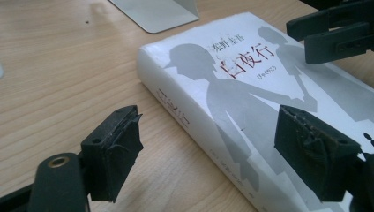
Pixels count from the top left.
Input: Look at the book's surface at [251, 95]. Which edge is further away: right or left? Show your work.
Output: Normal (right, down, forward): [0.15, -0.58, -0.80]
Result: The right edge
